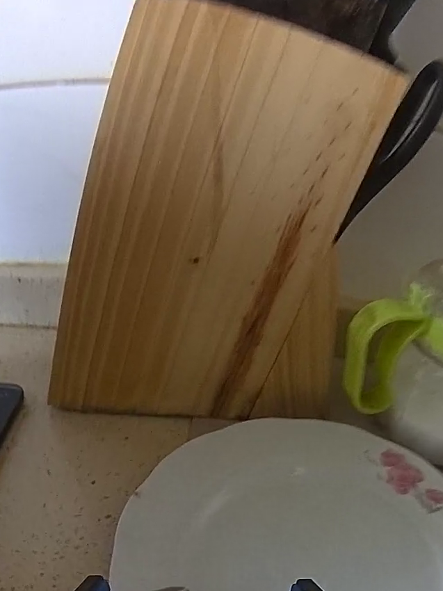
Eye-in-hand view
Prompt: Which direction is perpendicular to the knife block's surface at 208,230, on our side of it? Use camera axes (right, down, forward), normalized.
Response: (0.02, 0.48, -0.88)

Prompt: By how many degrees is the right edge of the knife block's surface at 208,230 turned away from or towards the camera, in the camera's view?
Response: 0 degrees

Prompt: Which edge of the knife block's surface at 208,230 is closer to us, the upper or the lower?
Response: The upper edge

